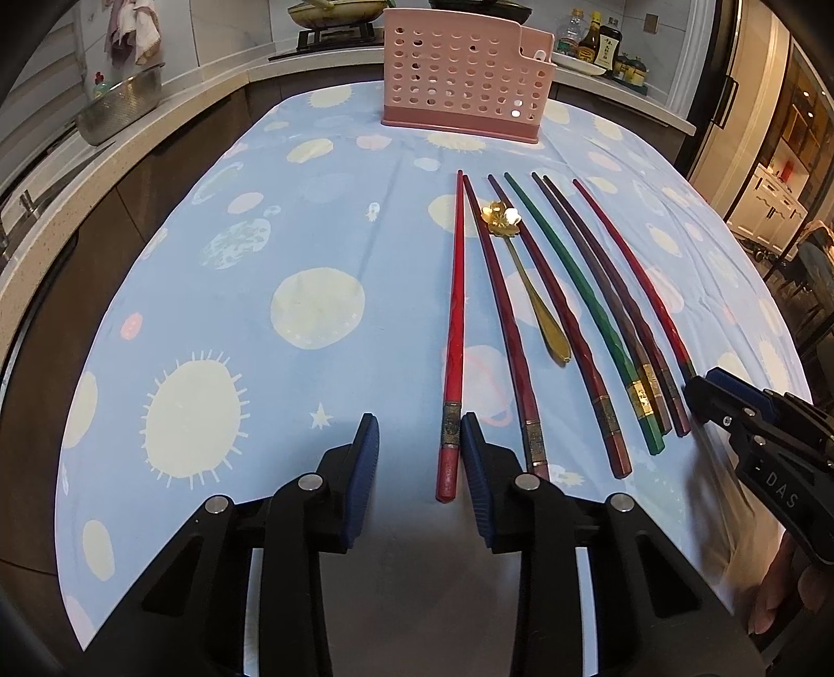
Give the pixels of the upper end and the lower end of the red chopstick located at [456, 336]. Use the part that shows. [459, 170] and [444, 502]
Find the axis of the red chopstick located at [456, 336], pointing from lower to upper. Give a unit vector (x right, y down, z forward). (0.10, -0.83, 0.55)
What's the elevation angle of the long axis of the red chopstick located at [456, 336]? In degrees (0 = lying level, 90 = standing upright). 0°
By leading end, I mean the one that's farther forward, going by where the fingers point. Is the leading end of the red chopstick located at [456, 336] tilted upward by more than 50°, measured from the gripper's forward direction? No
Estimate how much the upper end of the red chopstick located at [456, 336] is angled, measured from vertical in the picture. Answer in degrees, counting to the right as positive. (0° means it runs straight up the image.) 3
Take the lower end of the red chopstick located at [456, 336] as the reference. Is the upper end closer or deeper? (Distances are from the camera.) Deeper
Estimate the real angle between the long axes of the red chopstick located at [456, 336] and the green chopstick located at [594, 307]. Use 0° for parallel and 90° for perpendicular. 16°
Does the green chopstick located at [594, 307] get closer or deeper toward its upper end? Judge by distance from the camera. Deeper
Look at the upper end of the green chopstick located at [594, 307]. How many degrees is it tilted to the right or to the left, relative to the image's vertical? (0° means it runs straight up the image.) 28° left
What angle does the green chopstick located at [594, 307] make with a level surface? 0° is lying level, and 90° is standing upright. 0°
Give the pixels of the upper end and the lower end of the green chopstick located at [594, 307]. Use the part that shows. [505, 173] and [658, 454]
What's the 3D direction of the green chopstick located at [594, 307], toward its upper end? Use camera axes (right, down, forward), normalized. (-0.17, -0.83, 0.53)
